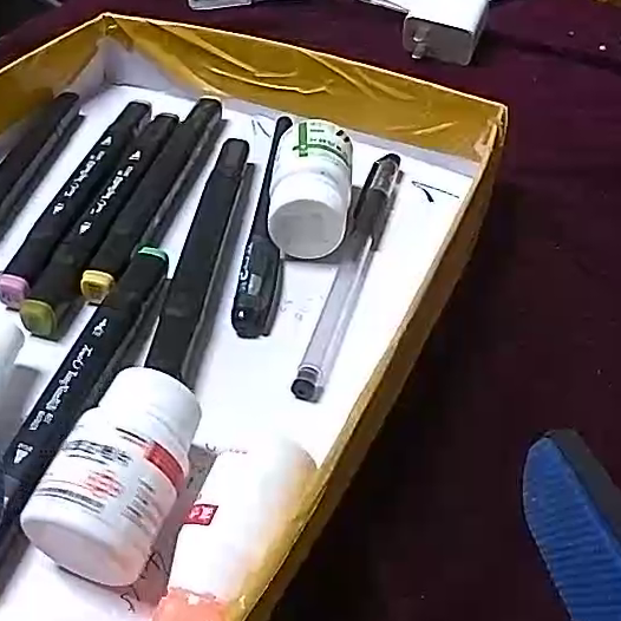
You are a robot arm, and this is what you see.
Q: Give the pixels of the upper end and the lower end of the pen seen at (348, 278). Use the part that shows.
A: (390, 154) and (304, 401)
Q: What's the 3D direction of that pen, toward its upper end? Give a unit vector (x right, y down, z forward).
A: (0.27, -0.69, 0.67)
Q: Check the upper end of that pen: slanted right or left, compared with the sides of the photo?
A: Right.
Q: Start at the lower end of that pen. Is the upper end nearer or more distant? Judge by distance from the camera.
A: More distant.
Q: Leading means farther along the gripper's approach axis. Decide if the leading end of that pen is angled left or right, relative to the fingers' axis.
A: Right.
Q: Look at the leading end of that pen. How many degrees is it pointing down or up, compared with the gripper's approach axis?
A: Up by 27 degrees.
